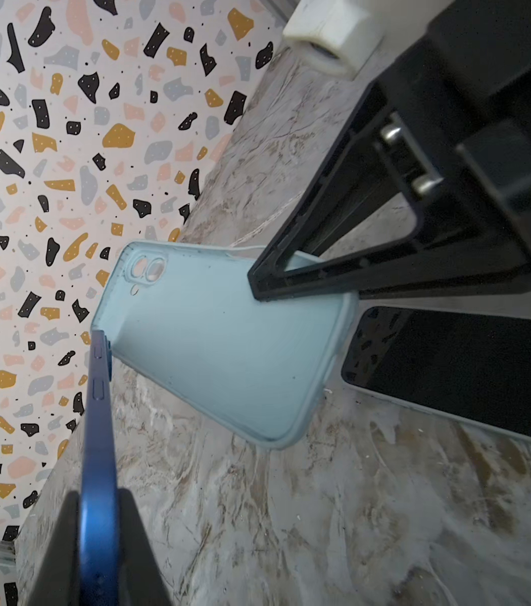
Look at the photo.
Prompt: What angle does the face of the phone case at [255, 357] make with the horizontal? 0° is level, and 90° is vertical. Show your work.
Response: Normal (right, down, forward): x=-0.63, y=-0.29, z=-0.72
Up: x=-0.58, y=-0.42, z=-0.70
Result: 8 degrees

